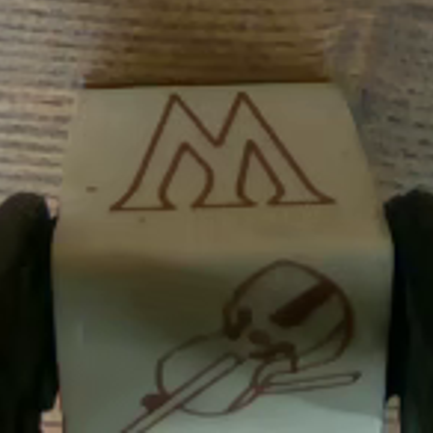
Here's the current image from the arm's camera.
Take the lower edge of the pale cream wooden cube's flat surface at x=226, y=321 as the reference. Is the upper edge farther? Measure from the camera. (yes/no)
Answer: No.
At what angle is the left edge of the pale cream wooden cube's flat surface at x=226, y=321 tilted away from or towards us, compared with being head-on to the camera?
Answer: Towards us by 2°.
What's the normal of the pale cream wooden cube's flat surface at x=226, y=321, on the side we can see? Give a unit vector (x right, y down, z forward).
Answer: [0.02, 0.53, -0.85]
